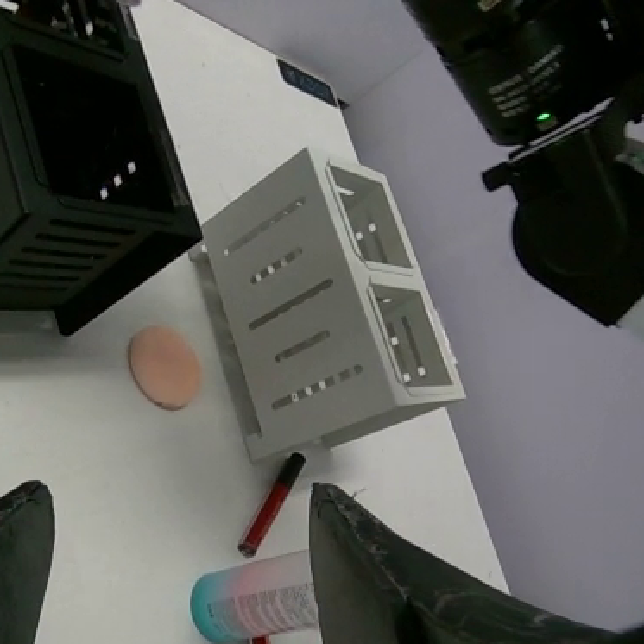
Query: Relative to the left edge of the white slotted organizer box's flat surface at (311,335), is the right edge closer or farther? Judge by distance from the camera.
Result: closer
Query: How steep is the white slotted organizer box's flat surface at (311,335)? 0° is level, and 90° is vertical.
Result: 90 deg
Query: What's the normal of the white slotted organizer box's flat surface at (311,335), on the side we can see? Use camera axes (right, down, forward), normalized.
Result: (-0.56, -0.04, -0.83)
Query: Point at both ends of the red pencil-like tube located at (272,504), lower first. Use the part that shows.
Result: (244,554) and (300,454)
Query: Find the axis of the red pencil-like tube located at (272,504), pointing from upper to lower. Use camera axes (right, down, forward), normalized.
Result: (-0.32, 0.50, -0.81)
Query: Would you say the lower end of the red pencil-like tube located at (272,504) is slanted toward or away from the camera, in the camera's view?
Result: toward
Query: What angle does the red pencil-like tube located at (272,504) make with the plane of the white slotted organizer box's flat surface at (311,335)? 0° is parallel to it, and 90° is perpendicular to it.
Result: 56 deg
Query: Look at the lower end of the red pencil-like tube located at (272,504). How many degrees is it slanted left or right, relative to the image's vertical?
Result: left by 29 deg
